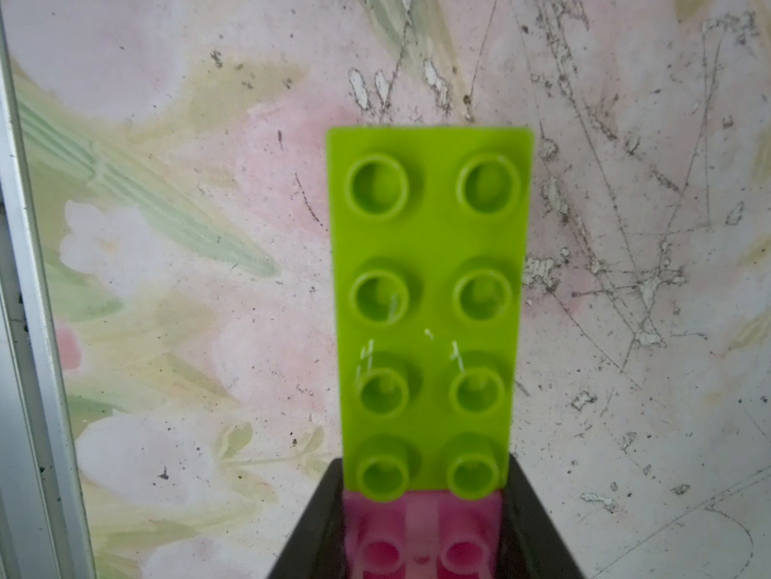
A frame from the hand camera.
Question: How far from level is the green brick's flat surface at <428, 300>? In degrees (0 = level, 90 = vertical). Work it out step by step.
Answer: Normal (right, down, forward): [-0.07, 0.34, -0.94]
Up: [-0.03, 0.39, -0.92]
Result: 4 deg

